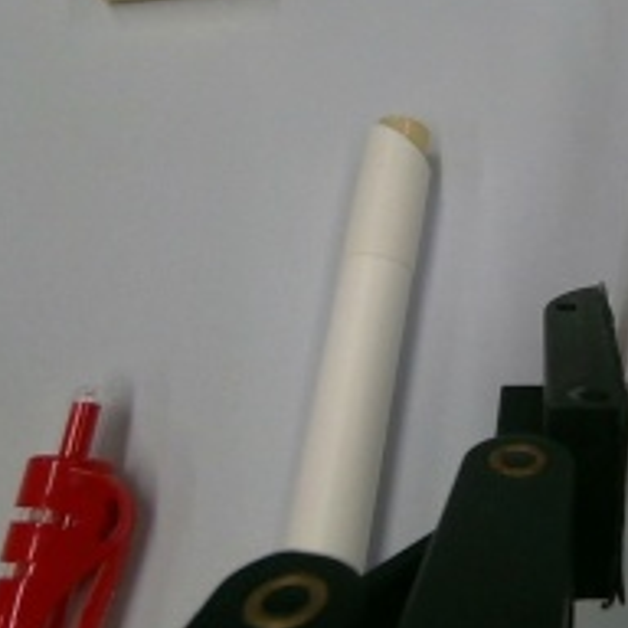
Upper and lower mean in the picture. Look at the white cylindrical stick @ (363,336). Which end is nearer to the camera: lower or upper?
Lower.
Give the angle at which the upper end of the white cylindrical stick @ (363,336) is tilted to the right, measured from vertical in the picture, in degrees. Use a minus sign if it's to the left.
11
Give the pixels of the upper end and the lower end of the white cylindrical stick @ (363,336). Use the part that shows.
(405,119) and (320,567)
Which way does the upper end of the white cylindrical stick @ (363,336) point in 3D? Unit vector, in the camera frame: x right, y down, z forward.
(0.19, -0.97, 0.18)
